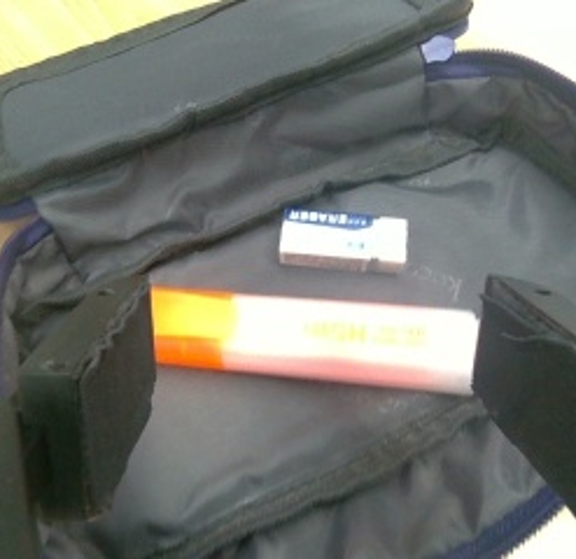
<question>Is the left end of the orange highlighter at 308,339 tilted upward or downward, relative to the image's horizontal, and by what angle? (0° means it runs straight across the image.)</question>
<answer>Up by 5°.</answer>
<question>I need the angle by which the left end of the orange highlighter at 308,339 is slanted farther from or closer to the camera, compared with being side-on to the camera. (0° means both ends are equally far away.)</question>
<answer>Farther by 3°.</answer>
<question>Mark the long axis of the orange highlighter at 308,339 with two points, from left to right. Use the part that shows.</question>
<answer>148,326 and 476,354</answer>
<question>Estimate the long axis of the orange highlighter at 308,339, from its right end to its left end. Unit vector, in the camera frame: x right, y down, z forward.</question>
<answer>[-0.99, -0.07, 0.09]</answer>
